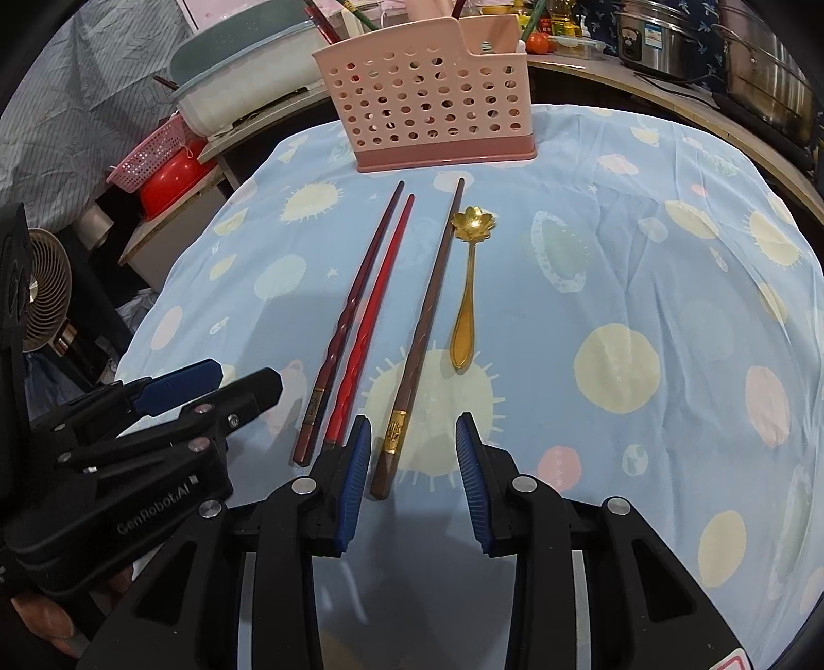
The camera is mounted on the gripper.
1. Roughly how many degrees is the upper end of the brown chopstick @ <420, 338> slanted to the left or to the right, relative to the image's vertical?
15° right
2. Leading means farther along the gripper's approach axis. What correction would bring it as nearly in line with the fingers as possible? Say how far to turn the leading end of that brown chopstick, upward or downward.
Turn it 45° down
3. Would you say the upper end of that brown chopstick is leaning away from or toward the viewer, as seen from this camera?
Away
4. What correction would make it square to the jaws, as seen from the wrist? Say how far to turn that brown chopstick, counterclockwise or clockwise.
Turn it 18° CCW
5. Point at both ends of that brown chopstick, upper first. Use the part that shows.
<461, 178> and <378, 499>
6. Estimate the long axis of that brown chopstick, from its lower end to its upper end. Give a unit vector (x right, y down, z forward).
x=0.23, y=-0.82, z=0.52
